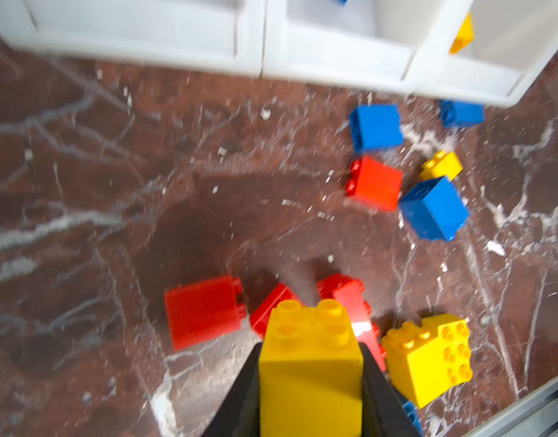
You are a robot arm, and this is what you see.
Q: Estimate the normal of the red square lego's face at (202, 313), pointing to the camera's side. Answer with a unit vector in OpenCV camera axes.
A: (0.20, -0.06, -0.98)
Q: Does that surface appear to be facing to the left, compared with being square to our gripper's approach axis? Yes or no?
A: no
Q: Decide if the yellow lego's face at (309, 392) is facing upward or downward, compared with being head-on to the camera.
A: downward
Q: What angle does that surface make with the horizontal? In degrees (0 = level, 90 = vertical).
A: 18°
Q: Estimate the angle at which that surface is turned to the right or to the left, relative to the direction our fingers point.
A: 3° to the right
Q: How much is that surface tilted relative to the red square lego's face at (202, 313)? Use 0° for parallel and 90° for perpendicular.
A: 18°
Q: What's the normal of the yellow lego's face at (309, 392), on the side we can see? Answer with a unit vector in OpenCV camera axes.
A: (-0.07, 0.09, -0.99)
